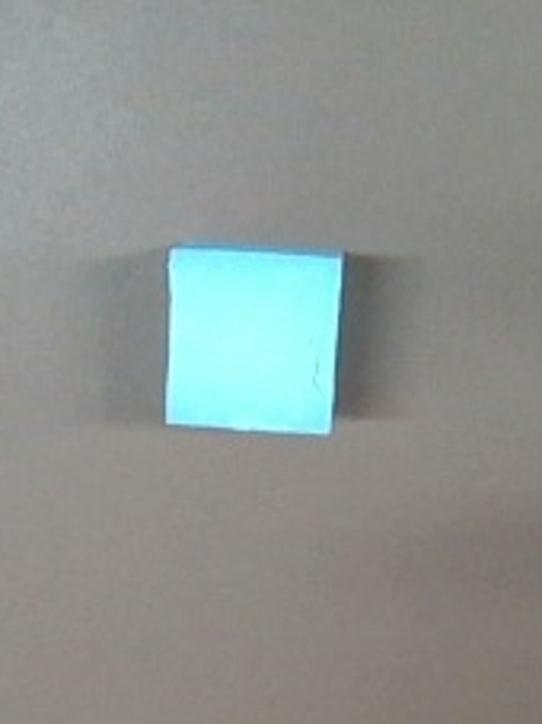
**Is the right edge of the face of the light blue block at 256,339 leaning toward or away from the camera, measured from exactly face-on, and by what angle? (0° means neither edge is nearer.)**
toward by 1°

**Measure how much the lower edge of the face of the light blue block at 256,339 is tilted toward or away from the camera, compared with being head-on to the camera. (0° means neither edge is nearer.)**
away by 6°

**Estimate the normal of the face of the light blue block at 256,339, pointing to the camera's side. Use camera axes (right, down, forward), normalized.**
x=-0.01, y=0.13, z=-0.99

